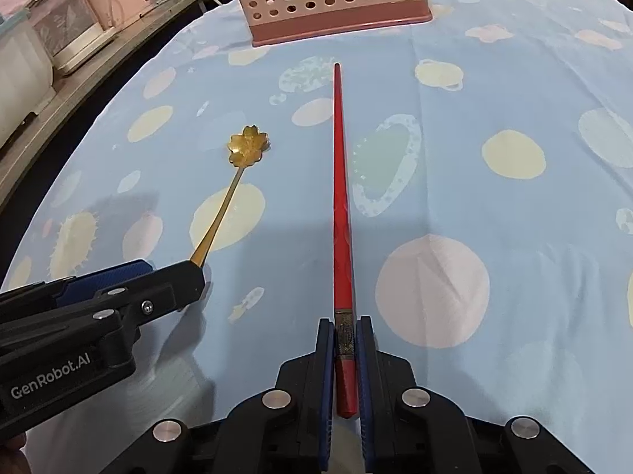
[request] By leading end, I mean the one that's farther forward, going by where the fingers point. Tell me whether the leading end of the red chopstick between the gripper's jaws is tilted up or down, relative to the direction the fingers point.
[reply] up
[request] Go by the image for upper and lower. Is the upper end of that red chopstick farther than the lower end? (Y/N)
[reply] Y
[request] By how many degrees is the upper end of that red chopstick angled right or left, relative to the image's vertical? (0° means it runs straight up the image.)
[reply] 2° left
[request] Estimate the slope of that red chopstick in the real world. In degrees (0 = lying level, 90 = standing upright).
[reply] 3°
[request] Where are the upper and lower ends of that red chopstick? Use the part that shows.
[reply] x=336, y=63 and x=347, y=417
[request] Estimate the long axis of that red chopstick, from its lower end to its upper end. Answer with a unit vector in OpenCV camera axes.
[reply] [0.02, -0.79, 0.61]
